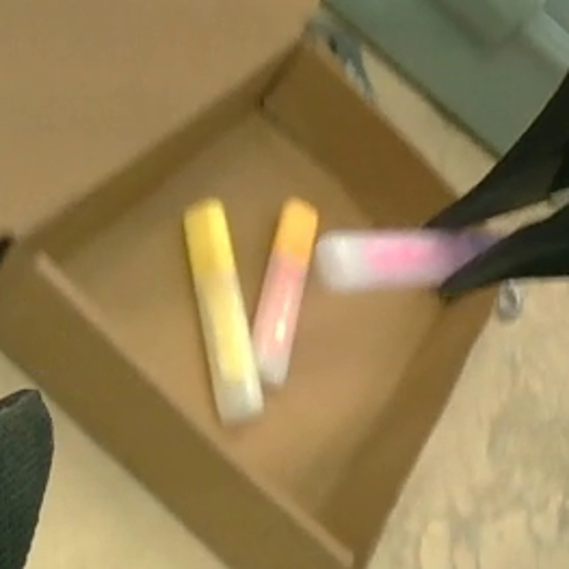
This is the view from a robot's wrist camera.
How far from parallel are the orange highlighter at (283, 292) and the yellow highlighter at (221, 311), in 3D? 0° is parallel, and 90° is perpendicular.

24°

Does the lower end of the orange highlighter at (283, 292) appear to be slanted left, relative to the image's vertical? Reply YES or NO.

YES

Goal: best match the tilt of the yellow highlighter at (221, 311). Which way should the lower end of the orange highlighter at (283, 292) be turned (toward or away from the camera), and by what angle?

turn it away from the camera by 13°

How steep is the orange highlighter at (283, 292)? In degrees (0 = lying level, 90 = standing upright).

2°

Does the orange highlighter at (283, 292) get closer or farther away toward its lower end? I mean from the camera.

closer

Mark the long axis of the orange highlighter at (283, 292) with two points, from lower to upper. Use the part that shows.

(263, 385) and (302, 200)

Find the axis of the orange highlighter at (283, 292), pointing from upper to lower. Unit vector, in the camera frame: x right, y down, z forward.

(-0.16, 0.79, -0.60)

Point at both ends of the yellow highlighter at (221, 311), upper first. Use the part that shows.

(201, 200) and (242, 422)

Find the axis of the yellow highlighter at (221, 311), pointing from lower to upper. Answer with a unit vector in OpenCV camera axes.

(-0.20, -0.89, 0.40)

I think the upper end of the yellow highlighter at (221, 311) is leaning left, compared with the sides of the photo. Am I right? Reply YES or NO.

YES

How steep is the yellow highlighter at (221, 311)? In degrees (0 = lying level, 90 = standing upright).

1°

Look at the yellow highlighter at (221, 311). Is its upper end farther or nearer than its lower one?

farther

